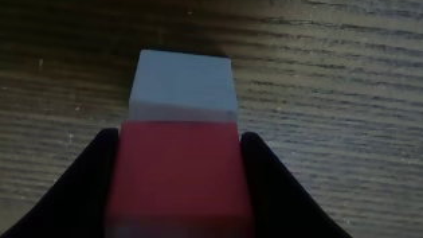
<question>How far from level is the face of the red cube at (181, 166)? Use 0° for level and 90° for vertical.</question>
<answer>88 degrees</answer>
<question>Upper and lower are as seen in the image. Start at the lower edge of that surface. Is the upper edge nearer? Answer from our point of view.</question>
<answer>nope</answer>
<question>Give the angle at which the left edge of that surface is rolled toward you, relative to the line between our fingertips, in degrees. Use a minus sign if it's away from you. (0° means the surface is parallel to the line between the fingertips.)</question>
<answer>4</answer>
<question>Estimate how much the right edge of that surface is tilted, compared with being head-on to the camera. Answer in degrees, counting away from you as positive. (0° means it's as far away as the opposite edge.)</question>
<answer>6</answer>
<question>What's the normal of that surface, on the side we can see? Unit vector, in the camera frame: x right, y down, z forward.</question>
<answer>x=0.09, y=-0.81, z=-0.58</answer>
